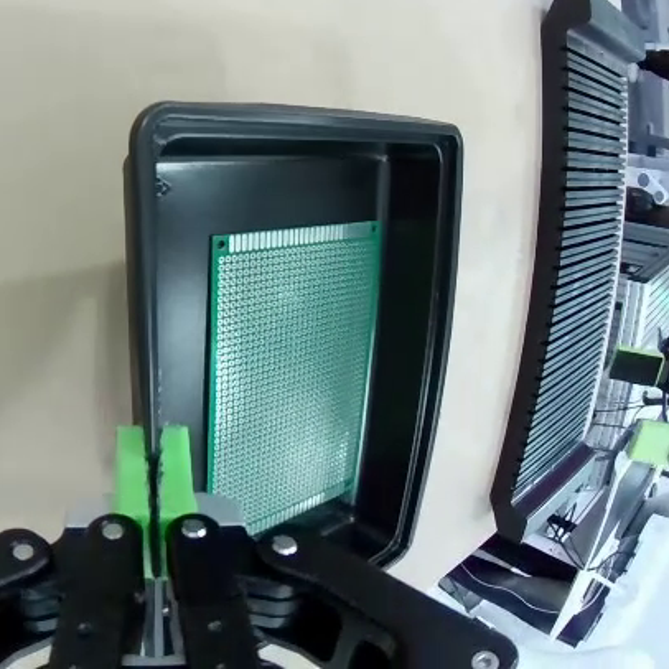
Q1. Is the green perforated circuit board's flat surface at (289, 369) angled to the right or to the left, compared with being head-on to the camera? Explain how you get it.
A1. Normal (right, down, forward): x=0.68, y=0.29, z=-0.67
Result: Right

